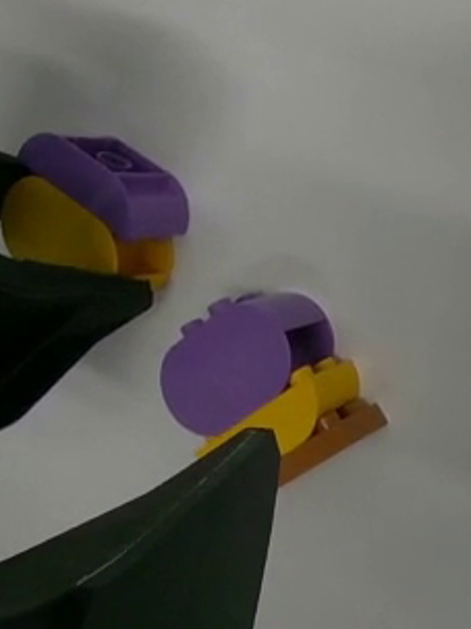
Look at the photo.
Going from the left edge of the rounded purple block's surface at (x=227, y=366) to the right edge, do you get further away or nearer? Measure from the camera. nearer
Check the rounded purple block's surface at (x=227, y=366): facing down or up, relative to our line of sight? down
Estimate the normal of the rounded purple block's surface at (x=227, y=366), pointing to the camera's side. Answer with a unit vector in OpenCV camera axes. (-0.61, 0.12, -0.78)
